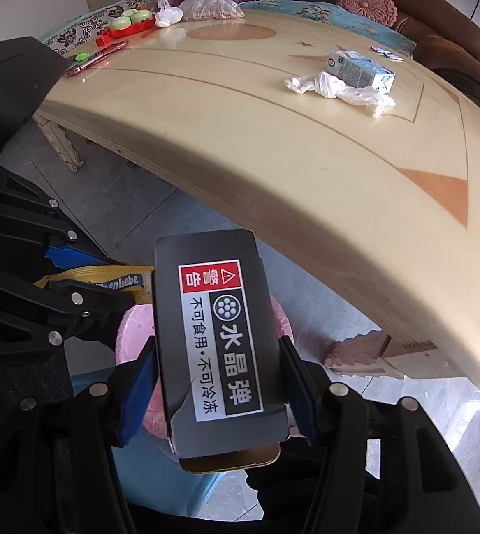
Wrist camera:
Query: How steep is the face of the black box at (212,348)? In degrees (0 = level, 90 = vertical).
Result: 8°
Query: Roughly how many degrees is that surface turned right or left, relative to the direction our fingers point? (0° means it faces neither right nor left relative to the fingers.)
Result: 3° right
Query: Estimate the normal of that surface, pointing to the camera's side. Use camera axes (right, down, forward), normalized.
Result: x=0.13, y=-0.38, z=-0.91
